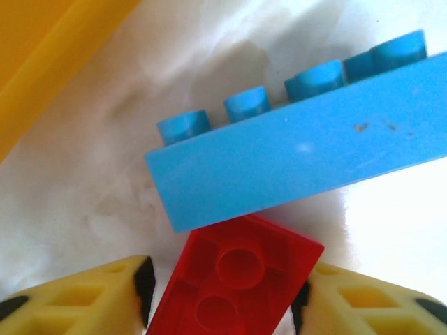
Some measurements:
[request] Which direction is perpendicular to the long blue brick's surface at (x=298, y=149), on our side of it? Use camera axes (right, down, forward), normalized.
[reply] [-0.07, 0.24, -0.97]
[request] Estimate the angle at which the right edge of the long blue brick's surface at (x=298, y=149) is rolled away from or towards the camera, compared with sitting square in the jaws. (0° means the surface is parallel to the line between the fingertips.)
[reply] 5 degrees towards.
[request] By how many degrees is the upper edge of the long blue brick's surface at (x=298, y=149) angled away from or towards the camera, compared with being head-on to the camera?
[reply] 10 degrees towards.
